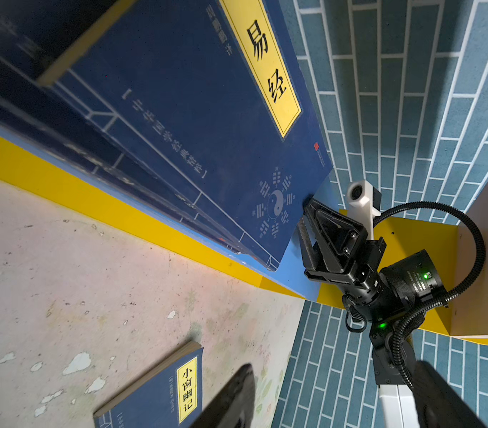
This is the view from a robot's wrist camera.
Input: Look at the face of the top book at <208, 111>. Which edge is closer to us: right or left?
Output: Left
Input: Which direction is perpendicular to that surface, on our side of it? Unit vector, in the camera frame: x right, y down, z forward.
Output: [0.73, 0.22, -0.65]
